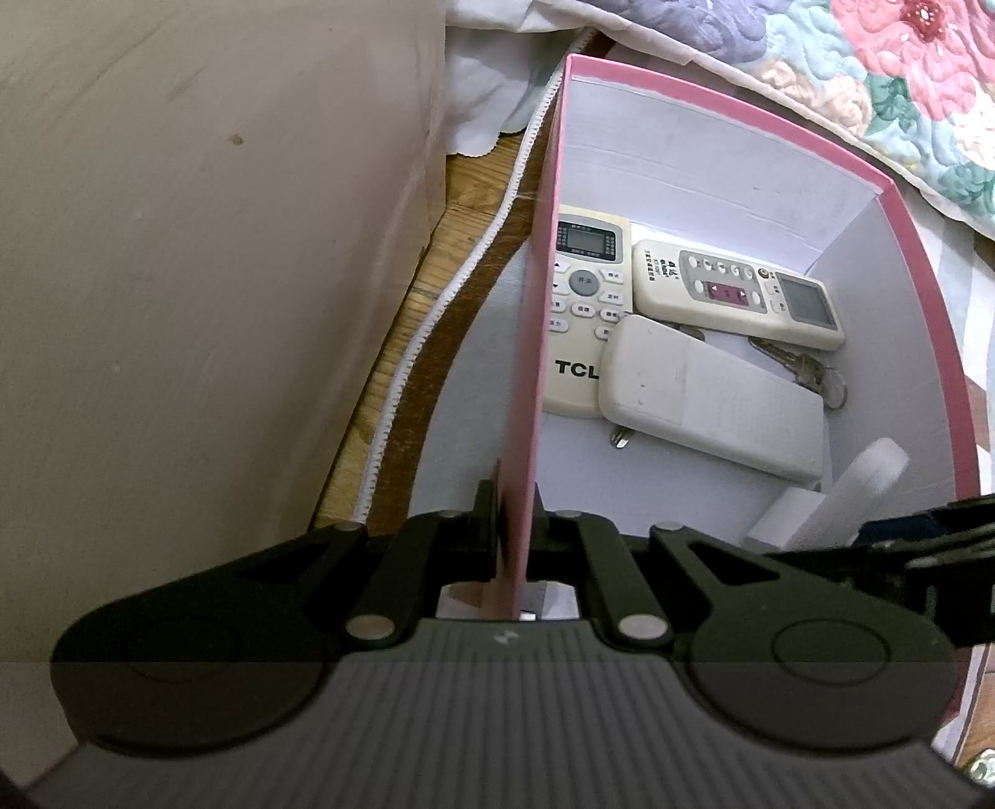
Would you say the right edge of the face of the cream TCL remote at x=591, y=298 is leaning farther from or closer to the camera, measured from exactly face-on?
farther
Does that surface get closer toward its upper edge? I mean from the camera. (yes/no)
no
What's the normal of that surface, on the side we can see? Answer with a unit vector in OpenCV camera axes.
[0.09, -0.31, -0.95]
